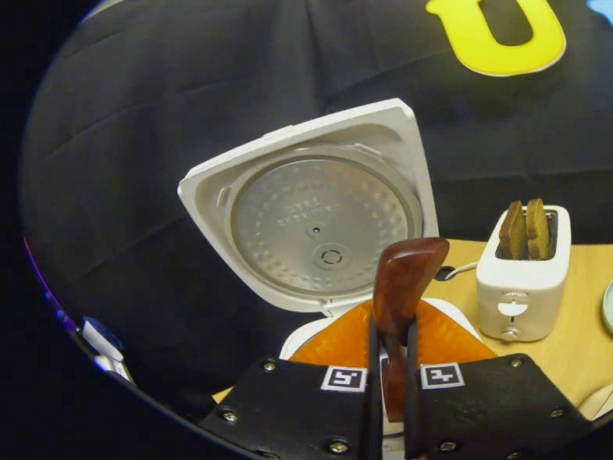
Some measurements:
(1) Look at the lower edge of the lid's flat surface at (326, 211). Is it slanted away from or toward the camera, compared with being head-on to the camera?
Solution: away from the camera
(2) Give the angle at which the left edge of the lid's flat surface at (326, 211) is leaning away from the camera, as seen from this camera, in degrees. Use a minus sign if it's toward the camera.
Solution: 2
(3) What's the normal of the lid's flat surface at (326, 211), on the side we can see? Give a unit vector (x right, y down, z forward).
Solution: (-0.10, 0.54, -0.84)
